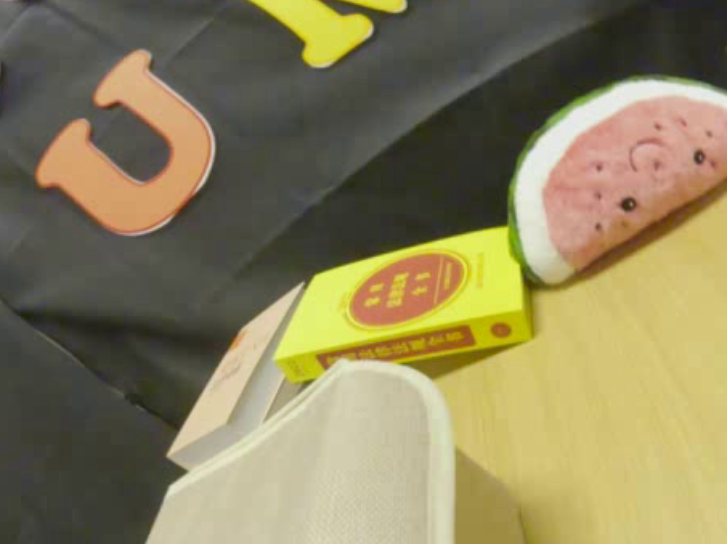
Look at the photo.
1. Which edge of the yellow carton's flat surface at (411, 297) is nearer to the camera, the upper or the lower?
The lower edge
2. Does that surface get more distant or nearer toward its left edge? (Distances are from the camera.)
More distant
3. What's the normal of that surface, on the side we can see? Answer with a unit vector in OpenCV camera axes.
(-0.43, -0.76, -0.48)
